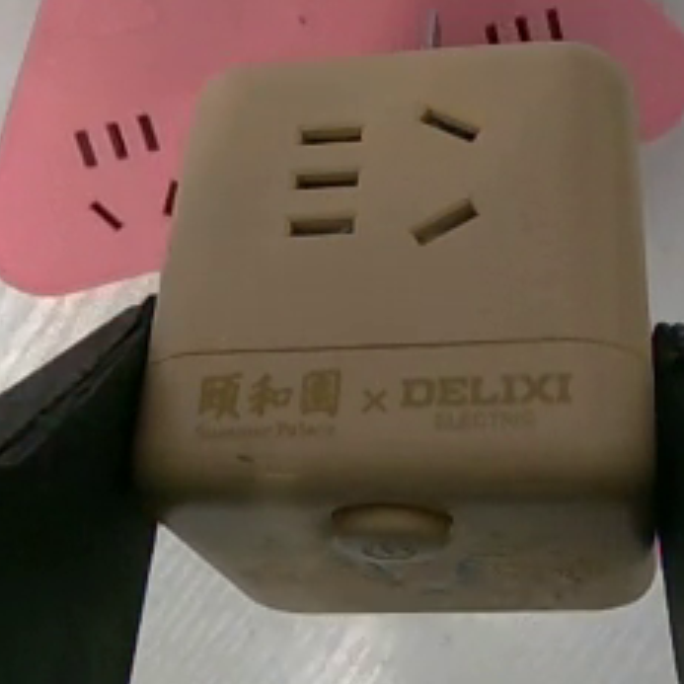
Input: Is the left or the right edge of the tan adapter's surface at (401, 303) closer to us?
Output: Right
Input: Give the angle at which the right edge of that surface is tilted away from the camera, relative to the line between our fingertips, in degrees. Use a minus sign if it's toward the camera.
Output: -7
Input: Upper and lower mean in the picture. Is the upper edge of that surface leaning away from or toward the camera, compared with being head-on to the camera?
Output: Away
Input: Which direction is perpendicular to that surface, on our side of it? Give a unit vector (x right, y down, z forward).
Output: x=-0.21, y=-0.45, z=-0.87
